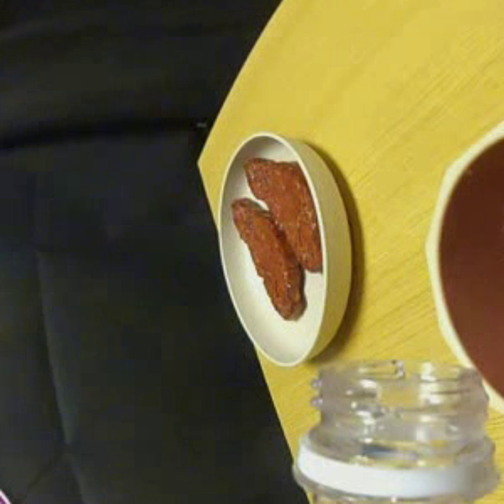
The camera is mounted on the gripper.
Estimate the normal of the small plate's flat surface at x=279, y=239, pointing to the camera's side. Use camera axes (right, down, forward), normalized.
(-0.91, 0.10, -0.41)
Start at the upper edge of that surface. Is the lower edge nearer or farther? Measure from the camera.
Farther
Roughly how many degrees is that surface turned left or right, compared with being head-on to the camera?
Left by 63°
